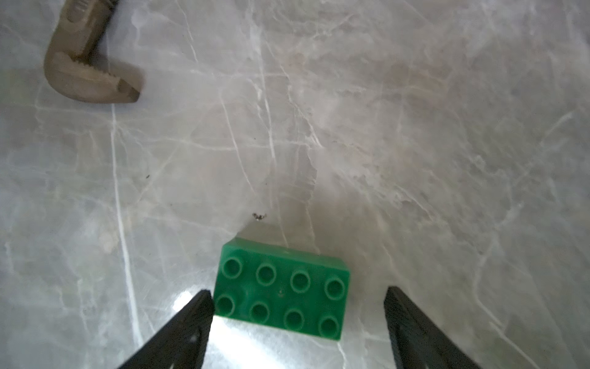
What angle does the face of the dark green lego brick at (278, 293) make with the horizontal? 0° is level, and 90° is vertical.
1 degree
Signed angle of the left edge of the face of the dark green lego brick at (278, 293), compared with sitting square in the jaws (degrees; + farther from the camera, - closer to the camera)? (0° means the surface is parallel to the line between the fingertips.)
-1
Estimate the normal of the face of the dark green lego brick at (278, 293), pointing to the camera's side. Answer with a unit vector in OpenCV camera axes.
(0.02, -0.05, -1.00)
